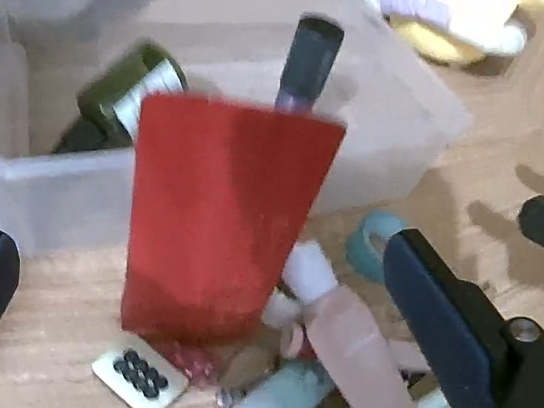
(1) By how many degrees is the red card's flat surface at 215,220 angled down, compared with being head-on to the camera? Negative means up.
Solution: 47
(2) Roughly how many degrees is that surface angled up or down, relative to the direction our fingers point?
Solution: 18 degrees down.
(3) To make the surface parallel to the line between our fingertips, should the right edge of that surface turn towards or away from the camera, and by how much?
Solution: Turn it 3 degrees away from the camera.
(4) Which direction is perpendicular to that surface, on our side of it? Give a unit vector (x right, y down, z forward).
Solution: [0.07, 0.71, -0.70]
